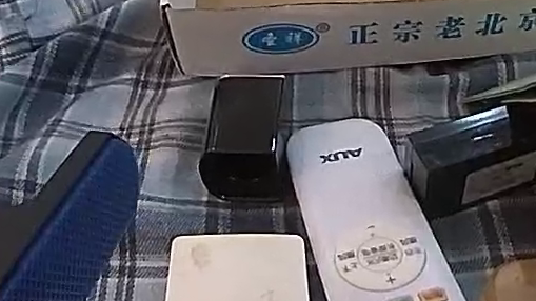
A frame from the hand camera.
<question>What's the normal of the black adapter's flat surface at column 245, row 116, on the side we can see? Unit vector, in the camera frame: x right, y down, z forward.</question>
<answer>[-0.12, -0.63, -0.77]</answer>
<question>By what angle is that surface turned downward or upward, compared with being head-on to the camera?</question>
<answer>Up by 43 degrees.</answer>
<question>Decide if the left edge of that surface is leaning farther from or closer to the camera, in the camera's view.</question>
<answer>Farther.</answer>
